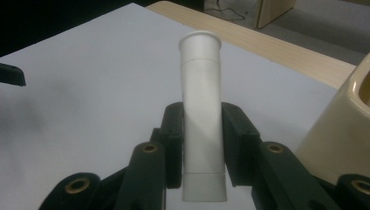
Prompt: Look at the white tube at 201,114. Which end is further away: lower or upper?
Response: the upper end

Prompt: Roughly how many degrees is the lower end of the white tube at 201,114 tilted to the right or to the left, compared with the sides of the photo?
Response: to the right by 2°

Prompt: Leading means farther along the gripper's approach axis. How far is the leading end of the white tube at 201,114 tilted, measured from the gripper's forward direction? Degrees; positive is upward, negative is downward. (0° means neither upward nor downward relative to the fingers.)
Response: 53

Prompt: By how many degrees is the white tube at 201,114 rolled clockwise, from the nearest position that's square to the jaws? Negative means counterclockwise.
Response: 0

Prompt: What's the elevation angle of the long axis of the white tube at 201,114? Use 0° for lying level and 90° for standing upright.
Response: 22°

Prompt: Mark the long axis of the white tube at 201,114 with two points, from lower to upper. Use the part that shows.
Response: 204,201 and 199,31

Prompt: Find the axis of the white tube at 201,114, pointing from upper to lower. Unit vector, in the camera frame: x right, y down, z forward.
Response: (0.00, 0.94, -0.33)

